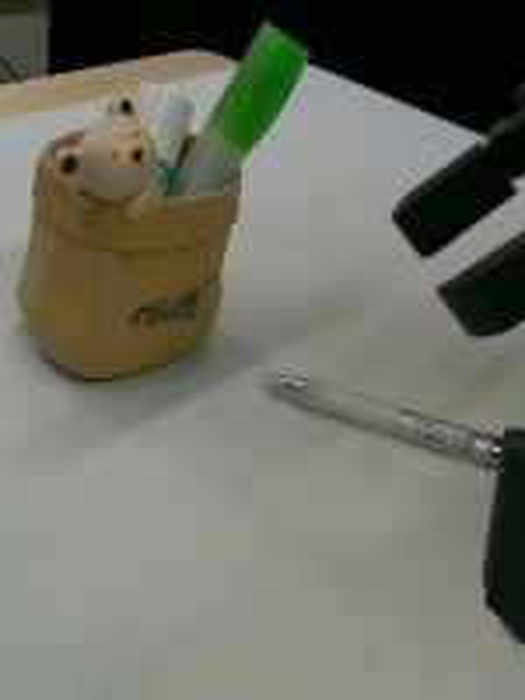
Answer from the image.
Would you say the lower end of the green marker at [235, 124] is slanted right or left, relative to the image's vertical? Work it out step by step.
Ends: lower [182, 203]; upper [292, 39]
Result: left
